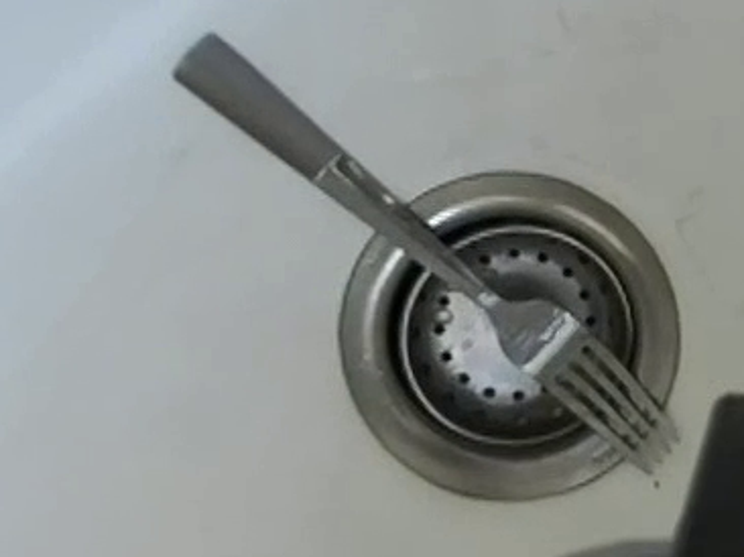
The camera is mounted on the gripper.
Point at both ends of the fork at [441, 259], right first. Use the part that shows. [672, 450] and [187, 50]
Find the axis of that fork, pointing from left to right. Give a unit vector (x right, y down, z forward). (0.75, 0.65, -0.10)
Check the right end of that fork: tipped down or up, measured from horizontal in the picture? Down
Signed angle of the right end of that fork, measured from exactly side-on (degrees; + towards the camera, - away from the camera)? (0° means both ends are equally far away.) 5
